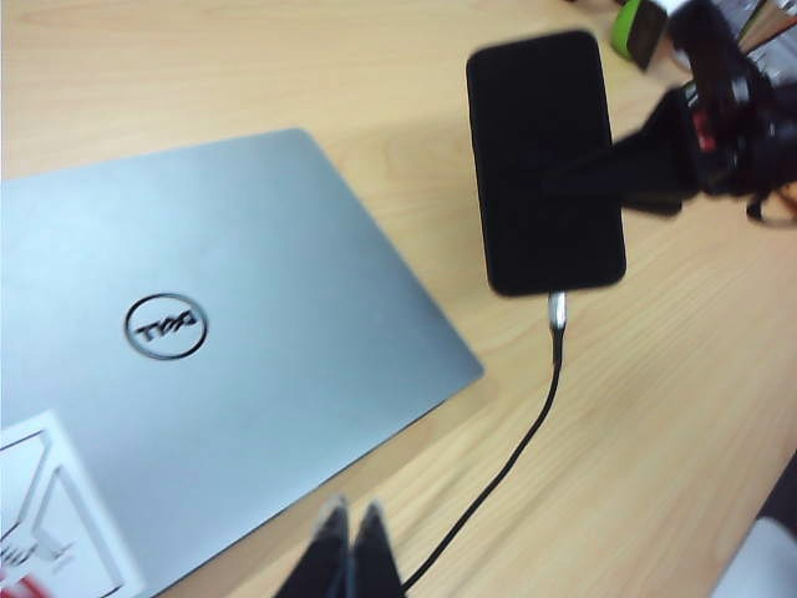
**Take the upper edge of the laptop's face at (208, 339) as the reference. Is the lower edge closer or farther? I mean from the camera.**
closer

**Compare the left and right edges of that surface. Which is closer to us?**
left

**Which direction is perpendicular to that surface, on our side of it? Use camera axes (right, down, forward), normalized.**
[0.39, -0.52, -0.76]

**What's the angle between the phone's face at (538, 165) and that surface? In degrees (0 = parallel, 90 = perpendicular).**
47°

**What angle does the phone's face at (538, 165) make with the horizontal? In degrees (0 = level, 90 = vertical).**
49°

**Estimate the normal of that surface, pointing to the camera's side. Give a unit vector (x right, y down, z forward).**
[-0.22, -0.05, -0.97]

